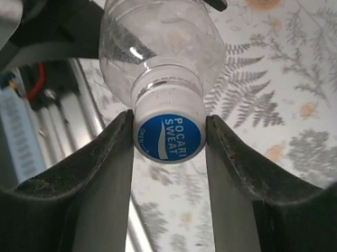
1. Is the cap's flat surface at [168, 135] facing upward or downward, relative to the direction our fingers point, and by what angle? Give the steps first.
Normal (right, down, forward): x=0.03, y=0.58, z=-0.82
Fingers: x=0.02, y=-0.85, z=0.53
Result: 23 degrees up
